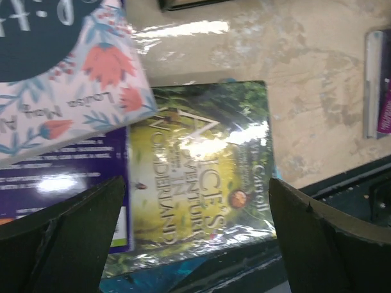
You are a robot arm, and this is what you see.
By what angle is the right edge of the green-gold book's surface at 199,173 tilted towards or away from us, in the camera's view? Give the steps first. Normal (right, down, forward): x=0.23, y=0.02, z=-0.97
Result: Away by 14°
